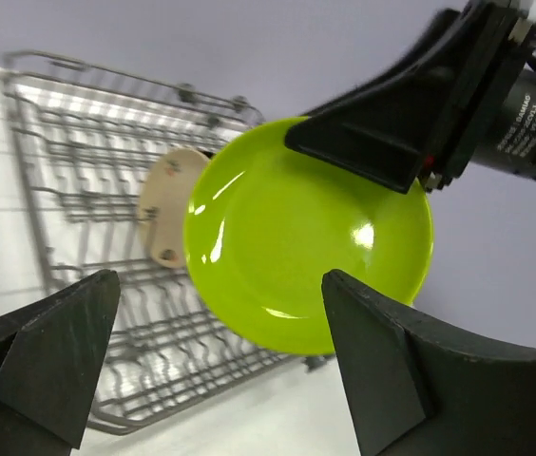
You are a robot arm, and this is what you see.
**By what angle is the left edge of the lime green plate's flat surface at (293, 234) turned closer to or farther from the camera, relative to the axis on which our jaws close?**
6 degrees farther from the camera

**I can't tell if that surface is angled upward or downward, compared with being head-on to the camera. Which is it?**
Upward

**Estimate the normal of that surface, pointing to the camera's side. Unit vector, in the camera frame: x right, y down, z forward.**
[-0.02, -0.26, -0.96]

